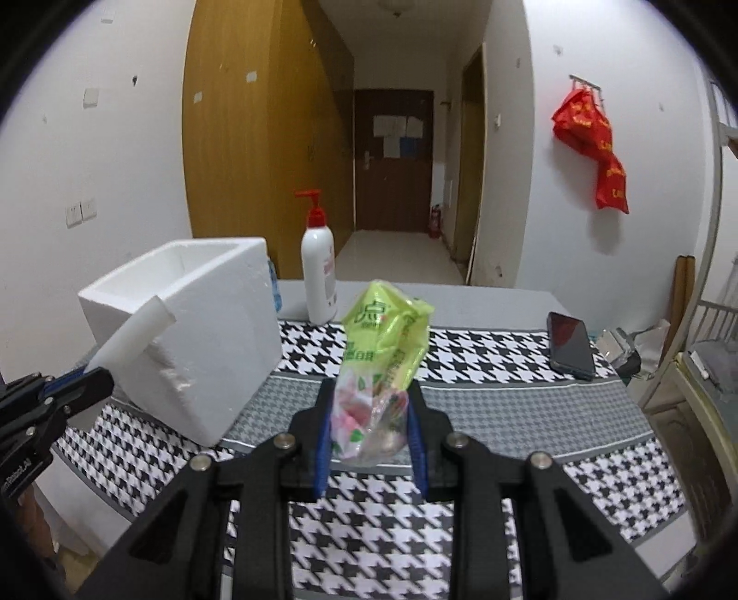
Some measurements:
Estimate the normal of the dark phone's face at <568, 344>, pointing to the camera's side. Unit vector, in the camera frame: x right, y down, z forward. x=-0.02, y=-0.88, z=-0.48
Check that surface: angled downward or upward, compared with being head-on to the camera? Up
